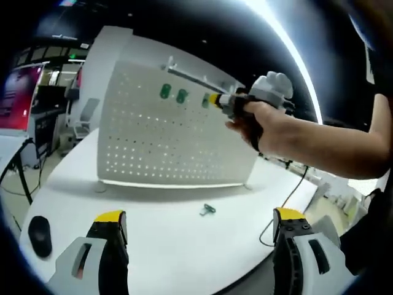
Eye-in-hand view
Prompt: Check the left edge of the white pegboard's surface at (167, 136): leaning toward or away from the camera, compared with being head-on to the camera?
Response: Toward

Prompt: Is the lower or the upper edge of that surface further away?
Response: Lower

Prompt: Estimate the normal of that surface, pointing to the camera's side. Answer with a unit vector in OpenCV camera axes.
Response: x=0.46, y=0.32, z=-0.83

